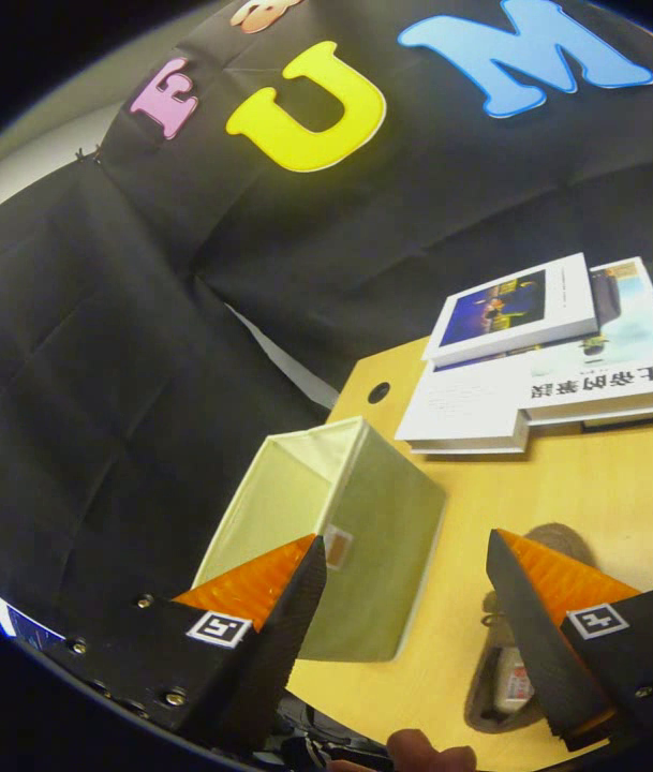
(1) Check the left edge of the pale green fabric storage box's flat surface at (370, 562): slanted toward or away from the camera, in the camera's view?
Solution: Toward the camera.
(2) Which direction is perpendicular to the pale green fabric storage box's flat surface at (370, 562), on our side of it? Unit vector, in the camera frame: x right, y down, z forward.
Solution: [0.64, -0.22, -0.73]
